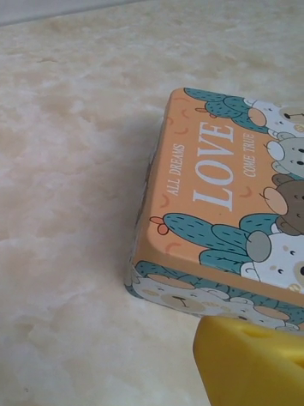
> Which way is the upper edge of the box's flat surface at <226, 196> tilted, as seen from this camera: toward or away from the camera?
away
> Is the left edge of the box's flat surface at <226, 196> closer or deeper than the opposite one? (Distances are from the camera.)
closer
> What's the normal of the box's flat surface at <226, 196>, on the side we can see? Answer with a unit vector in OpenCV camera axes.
(0.26, -0.61, -0.75)
